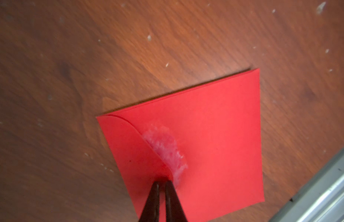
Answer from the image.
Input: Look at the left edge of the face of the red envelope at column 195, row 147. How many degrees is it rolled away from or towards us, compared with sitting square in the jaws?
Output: towards by 7 degrees
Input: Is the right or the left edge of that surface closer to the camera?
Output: left
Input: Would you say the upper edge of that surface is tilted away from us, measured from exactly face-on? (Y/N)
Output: N
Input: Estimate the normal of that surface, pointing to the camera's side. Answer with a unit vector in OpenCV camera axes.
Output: (0.19, 0.20, -0.96)
